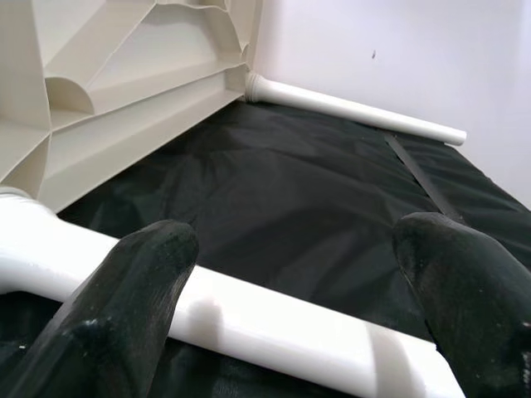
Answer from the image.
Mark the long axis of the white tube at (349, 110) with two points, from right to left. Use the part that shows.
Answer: (465, 139) and (245, 85)
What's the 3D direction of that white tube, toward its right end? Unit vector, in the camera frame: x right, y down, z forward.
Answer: [0.96, 0.26, -0.07]
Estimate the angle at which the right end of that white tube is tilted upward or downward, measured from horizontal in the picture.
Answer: 14° down.
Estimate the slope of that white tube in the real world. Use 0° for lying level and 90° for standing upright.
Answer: 1°.
